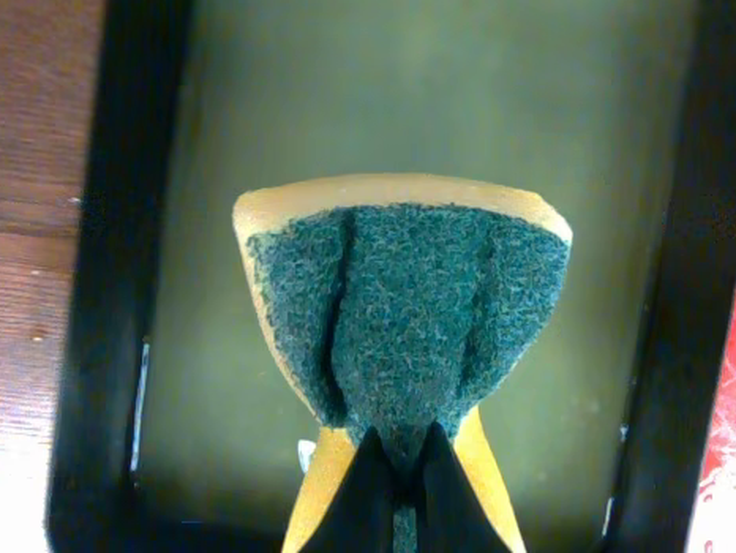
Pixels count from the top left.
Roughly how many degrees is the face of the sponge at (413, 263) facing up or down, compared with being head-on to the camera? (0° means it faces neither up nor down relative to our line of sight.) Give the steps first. Normal (right, down, forward): x=0.05, y=0.13, z=-0.99
Result: Down by 6 degrees
